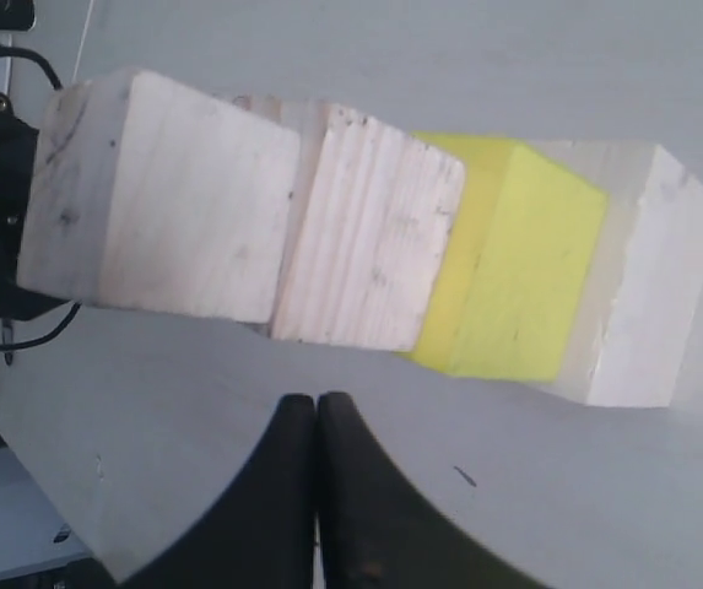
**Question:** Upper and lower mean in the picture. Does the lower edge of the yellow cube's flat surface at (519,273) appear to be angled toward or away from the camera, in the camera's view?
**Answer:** Away.

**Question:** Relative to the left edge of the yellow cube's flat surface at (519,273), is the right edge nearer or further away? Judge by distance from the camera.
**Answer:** Further away.

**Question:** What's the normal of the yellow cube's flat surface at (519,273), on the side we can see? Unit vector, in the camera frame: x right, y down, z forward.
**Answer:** [0.66, 0.24, -0.71]

